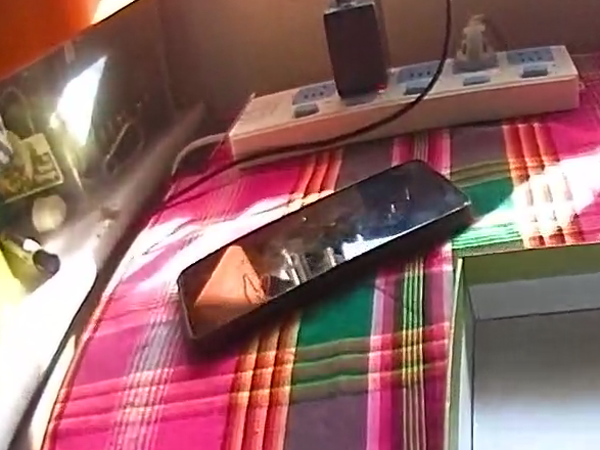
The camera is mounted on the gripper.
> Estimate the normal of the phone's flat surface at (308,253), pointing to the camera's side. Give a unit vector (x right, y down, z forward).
(-0.31, -0.82, -0.49)
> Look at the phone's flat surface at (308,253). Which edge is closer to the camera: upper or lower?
The lower edge
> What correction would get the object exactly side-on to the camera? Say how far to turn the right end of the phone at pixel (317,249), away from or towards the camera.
Turn it 6 degrees towards the camera
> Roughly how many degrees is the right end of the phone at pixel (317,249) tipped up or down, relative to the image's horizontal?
26 degrees up
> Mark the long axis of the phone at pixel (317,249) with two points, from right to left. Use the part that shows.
(461,185) and (179,322)
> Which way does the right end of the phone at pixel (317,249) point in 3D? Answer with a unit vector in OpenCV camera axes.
(0.91, -0.39, 0.09)
